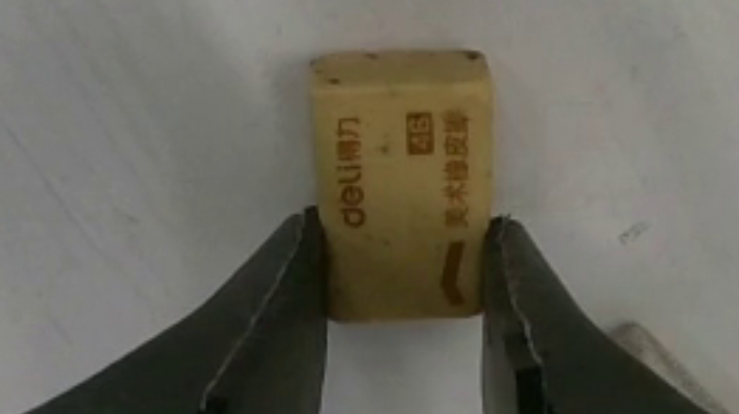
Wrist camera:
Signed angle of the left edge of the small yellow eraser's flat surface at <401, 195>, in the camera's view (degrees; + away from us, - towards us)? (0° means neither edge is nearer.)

-2

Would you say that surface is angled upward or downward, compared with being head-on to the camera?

Down

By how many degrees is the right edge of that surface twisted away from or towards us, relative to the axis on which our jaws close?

4 degrees away

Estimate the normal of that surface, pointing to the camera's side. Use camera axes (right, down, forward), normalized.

x=0.00, y=0.46, z=-0.89

